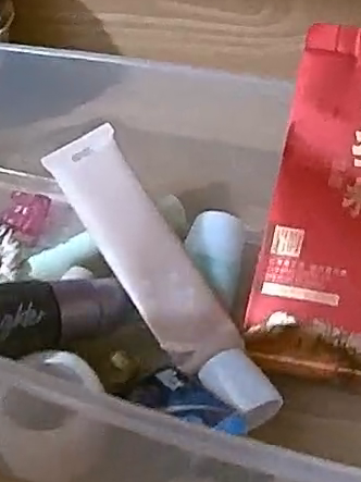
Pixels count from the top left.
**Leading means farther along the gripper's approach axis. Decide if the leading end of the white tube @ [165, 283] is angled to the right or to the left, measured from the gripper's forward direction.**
to the left

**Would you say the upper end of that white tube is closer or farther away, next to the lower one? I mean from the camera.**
farther away

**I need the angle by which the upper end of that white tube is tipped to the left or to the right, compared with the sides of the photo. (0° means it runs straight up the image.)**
34° to the left

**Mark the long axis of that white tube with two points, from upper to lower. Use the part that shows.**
[72, 139] and [261, 424]

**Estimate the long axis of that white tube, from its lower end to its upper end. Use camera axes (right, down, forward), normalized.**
x=-0.49, y=-0.69, z=0.54

